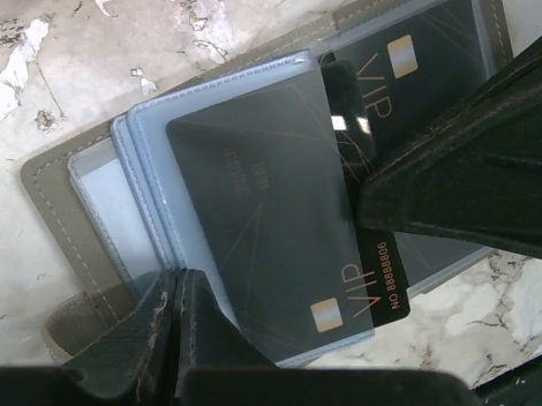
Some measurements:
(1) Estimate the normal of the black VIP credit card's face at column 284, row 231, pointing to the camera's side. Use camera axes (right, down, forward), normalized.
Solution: [0.27, 0.22, -0.94]
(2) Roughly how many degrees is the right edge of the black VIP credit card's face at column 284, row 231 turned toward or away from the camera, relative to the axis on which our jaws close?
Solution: 8° away from the camera.
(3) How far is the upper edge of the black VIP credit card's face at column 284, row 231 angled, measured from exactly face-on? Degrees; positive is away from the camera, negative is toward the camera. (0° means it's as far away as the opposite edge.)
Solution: -17
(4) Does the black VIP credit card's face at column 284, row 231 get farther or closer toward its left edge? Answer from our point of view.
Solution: Closer.
